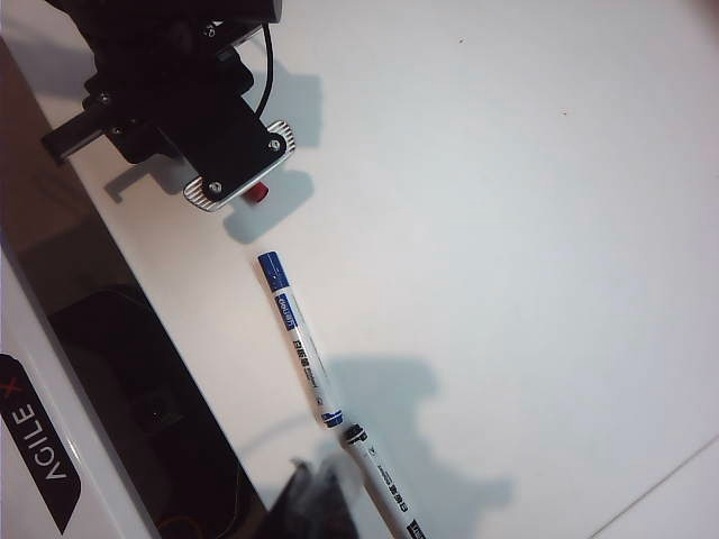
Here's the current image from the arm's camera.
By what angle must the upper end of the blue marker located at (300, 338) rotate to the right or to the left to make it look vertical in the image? Turn it right by 22°.
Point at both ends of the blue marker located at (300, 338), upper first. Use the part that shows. (266, 252) and (335, 426)
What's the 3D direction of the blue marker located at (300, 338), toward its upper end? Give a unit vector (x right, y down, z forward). [-0.39, -0.91, 0.14]
